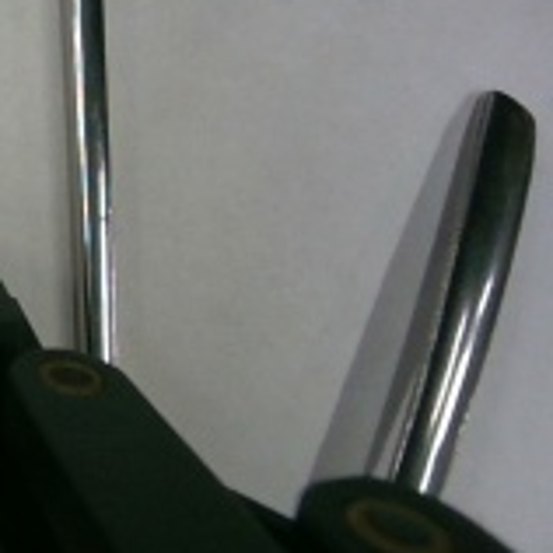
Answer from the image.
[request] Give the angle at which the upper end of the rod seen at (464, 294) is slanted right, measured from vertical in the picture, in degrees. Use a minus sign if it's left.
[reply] 12
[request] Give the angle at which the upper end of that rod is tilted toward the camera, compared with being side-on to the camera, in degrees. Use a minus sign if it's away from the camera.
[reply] -14
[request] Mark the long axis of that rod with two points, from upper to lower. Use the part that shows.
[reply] (508, 93) and (421, 491)
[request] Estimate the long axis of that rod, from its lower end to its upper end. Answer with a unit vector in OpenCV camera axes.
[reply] [0.23, -0.95, 0.21]
